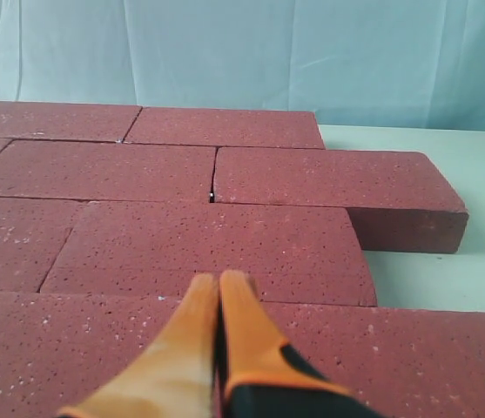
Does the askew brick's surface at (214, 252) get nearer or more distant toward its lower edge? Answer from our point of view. nearer
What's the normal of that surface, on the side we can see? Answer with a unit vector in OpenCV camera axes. x=0.03, y=-0.82, z=-0.57
